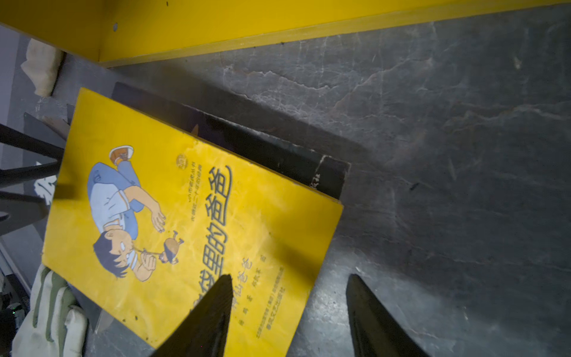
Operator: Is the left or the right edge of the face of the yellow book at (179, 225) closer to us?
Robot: right
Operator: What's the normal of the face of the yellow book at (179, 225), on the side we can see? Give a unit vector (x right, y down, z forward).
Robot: (-0.29, 0.06, -0.96)
